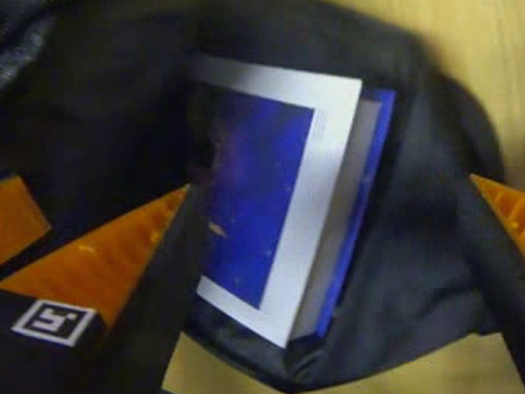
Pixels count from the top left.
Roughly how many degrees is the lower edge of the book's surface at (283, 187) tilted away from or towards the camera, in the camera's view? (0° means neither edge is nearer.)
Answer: away from the camera by 1°
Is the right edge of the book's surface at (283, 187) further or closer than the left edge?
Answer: closer
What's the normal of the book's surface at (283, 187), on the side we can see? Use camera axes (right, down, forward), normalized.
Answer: x=-0.71, y=0.02, z=-0.71
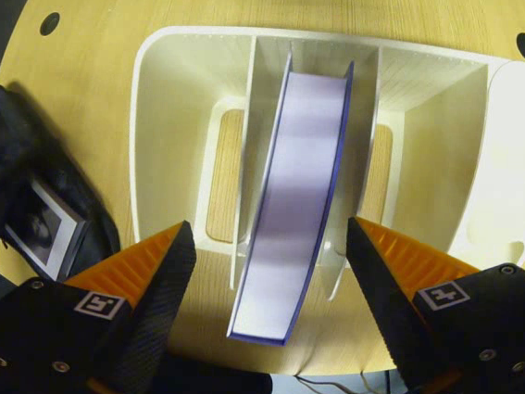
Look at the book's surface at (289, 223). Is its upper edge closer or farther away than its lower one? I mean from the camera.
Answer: closer
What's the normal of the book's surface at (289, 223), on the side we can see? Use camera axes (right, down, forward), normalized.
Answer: x=-0.11, y=0.15, z=-0.98
